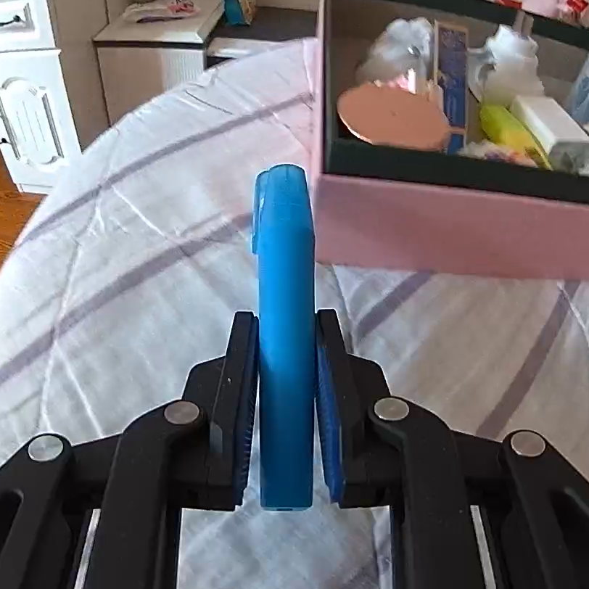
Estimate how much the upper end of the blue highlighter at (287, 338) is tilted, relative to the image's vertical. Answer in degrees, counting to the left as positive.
-1
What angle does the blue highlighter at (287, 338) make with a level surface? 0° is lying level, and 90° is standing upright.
33 degrees
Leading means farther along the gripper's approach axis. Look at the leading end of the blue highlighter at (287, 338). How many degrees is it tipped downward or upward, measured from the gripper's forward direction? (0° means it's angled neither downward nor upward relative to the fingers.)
up by 62 degrees
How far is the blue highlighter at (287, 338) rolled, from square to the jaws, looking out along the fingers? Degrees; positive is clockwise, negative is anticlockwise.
1
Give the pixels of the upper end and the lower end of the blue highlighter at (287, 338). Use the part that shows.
(289, 165) and (284, 510)
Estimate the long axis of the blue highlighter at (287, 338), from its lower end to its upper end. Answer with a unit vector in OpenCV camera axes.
x=0.01, y=-1.00, z=0.04
